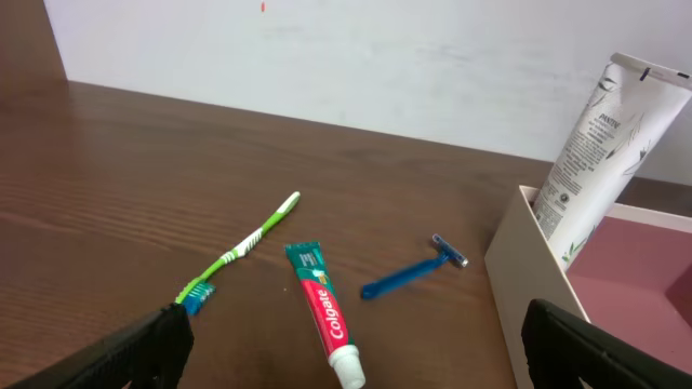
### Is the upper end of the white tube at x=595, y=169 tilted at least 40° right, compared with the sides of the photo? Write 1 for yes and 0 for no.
0

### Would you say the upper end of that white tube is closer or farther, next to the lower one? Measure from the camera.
Closer

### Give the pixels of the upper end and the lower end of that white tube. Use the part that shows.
x=660, y=61 and x=541, y=258

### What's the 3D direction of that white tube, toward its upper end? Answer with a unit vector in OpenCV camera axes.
(0.23, -0.87, -0.44)

